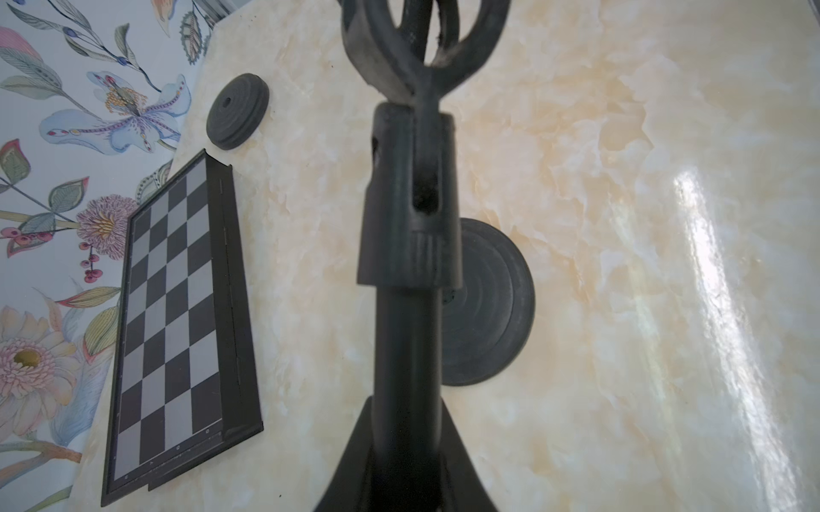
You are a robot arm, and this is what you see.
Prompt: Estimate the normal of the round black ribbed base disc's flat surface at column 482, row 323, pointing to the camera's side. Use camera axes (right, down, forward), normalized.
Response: (-0.37, -0.23, -0.90)

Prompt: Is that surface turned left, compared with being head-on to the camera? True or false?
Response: True

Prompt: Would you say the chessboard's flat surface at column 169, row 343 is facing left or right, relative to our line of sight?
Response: Left

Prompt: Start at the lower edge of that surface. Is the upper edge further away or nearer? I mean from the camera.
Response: Further away

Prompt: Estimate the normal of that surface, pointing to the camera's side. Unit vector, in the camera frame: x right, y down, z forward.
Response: (-0.38, -0.30, -0.88)

